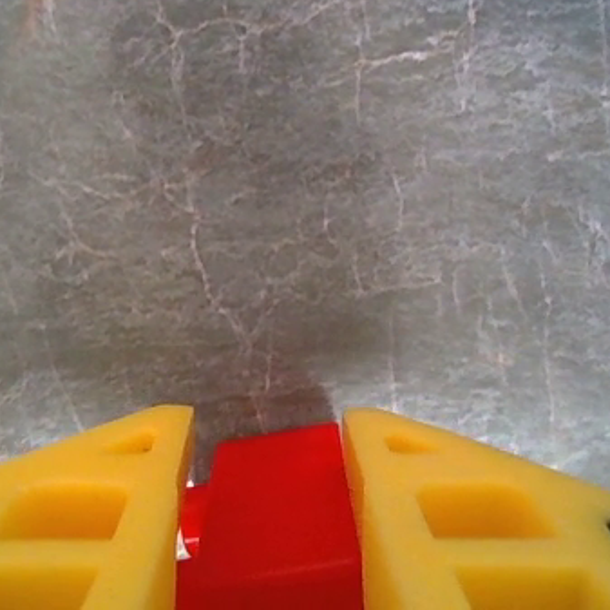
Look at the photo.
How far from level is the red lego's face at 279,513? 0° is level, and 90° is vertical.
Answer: 87°.
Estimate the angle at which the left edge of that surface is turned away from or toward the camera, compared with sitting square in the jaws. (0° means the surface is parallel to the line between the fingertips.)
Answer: Away by 5°.
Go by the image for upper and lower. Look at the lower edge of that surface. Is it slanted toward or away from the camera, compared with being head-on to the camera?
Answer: Toward.
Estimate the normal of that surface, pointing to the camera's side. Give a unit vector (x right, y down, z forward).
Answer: x=-0.10, y=-0.96, z=-0.28
